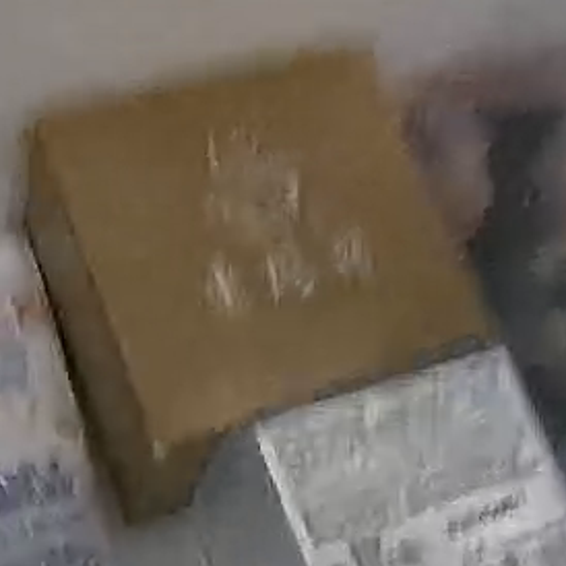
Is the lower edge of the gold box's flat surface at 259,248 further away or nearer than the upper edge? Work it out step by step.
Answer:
Normal (right, down, forward): [0.15, -0.45, -0.88]
Result: nearer
